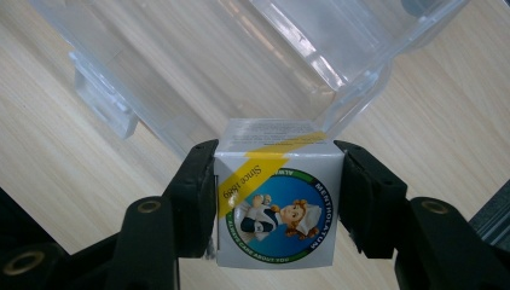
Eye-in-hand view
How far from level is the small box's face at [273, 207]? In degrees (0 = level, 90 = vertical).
11 deg
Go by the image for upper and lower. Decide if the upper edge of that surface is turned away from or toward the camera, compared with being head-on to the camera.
Toward the camera
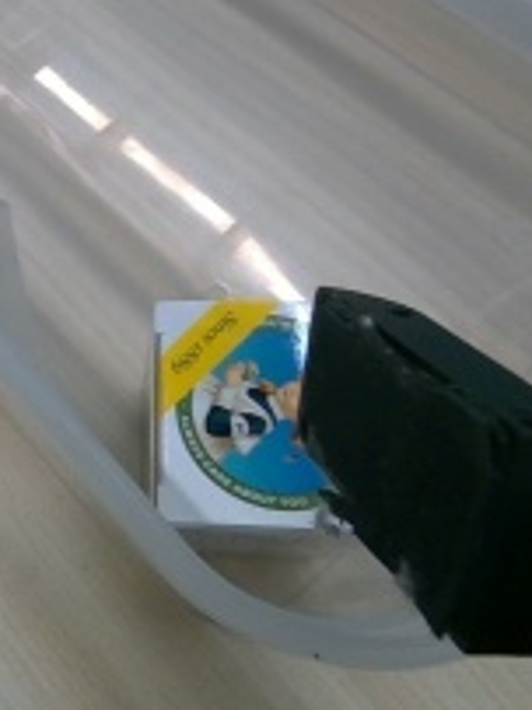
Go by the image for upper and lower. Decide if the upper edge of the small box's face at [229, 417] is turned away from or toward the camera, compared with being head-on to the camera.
Away from the camera
